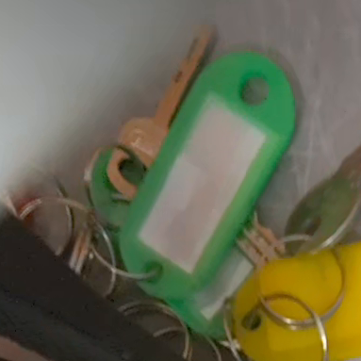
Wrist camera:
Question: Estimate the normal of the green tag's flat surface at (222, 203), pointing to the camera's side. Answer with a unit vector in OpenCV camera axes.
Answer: [-0.29, -0.37, -0.88]

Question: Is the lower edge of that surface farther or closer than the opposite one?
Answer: Closer

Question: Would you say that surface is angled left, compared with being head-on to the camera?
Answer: Yes

